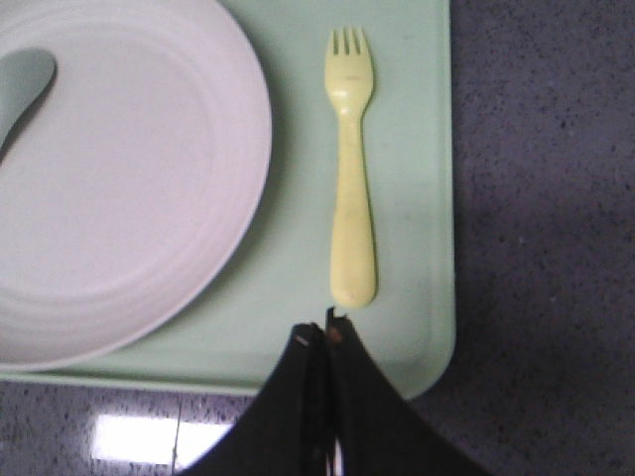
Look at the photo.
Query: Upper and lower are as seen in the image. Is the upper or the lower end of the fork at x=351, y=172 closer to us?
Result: The lower end
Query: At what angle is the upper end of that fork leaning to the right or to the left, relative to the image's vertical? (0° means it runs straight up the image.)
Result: 2 degrees to the left
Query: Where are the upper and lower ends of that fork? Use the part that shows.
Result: x=346, y=29 and x=356, y=306
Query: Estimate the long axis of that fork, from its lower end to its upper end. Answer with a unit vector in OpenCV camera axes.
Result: (-0.02, -0.97, 0.23)
